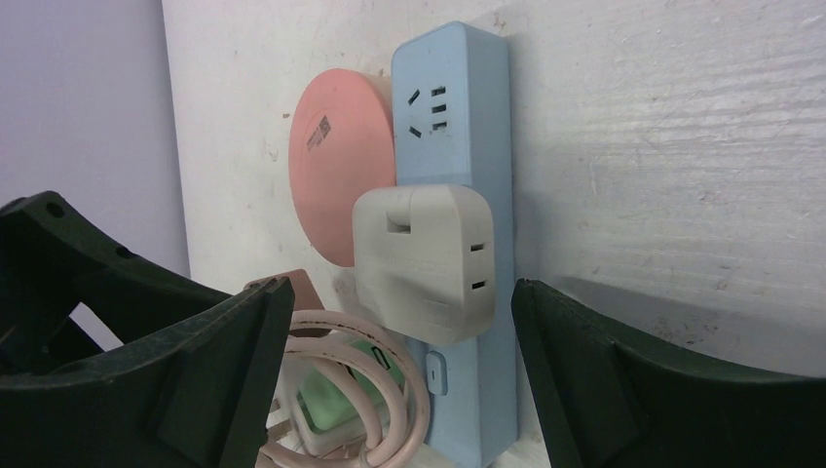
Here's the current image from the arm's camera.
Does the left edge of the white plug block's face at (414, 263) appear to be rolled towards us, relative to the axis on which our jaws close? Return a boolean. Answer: False
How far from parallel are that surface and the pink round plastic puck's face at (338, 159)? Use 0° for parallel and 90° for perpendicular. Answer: 3°.
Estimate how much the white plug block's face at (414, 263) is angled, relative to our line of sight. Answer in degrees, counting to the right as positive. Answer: -50
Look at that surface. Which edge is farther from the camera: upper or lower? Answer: Lower.
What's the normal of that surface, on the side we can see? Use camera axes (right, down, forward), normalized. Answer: x=-0.76, y=0.08, z=-0.65
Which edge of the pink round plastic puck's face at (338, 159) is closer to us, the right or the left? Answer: Right.
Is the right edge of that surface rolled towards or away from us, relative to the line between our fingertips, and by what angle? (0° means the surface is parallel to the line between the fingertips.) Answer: 48° towards.
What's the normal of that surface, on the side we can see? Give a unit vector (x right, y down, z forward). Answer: x=-0.73, y=0.14, z=-0.67
